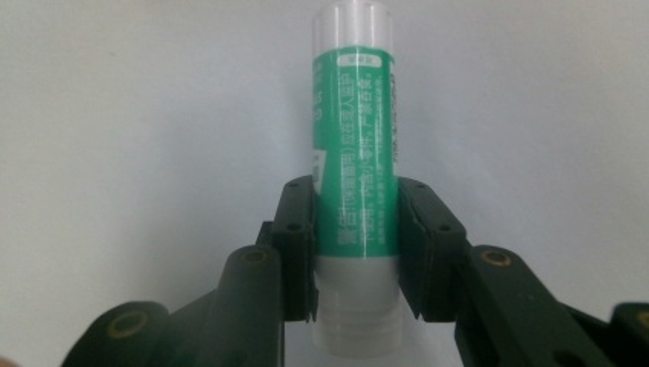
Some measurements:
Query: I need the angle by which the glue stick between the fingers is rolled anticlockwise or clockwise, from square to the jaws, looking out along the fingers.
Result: 1 degree anticlockwise.
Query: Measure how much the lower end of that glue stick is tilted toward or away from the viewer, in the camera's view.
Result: 5 degrees away from the viewer.
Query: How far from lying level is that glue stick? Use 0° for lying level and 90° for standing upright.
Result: 15 degrees.
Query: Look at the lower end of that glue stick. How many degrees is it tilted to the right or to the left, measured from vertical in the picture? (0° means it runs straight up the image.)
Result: 0 degrees.
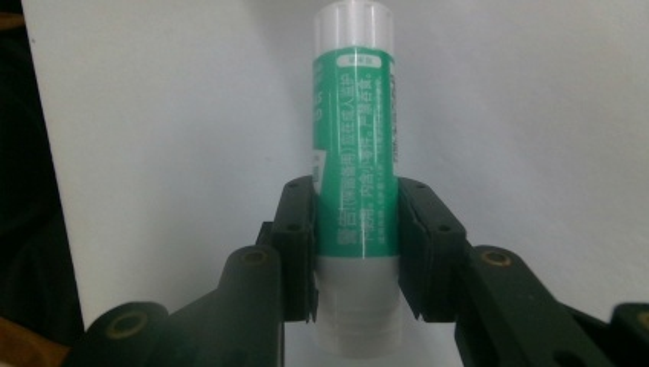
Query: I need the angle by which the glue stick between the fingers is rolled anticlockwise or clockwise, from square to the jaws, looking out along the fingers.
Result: 1 degree anticlockwise.
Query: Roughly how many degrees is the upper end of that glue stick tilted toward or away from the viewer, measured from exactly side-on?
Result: 3 degrees away from the viewer.
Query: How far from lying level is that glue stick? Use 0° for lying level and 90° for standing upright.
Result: 9 degrees.
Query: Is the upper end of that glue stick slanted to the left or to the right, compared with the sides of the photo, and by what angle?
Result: 1 degree to the left.
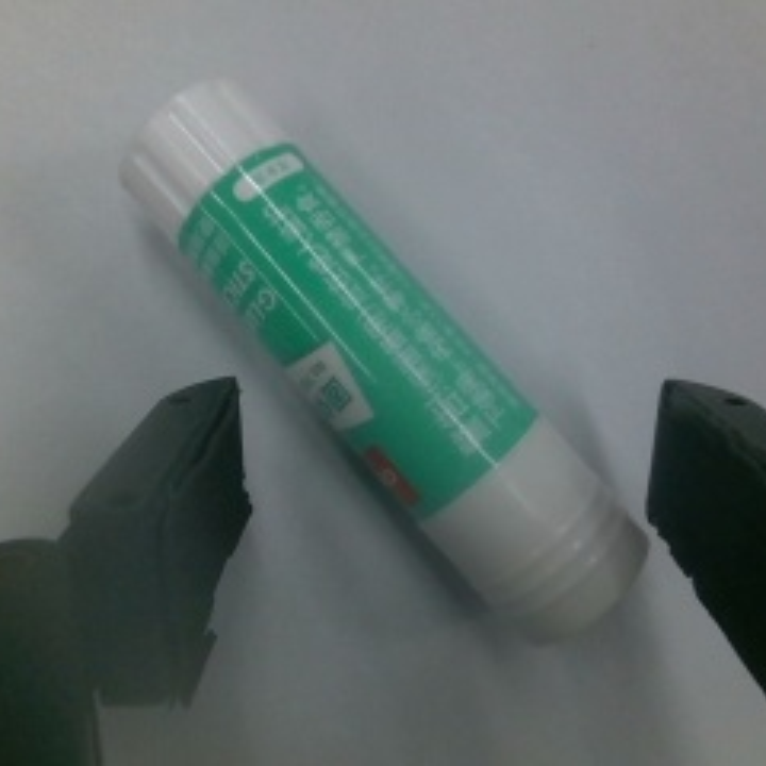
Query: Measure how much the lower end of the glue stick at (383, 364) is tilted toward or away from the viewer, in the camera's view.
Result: 3 degrees toward the viewer.
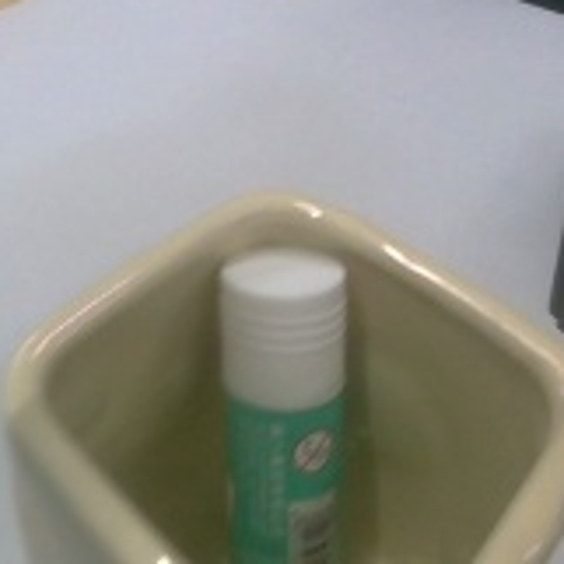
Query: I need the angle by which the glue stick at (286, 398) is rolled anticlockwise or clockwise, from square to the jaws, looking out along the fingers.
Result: 3 degrees anticlockwise.
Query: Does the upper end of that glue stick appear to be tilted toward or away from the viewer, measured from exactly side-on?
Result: Toward the viewer.
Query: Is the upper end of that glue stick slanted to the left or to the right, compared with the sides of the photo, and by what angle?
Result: 1 degree to the left.
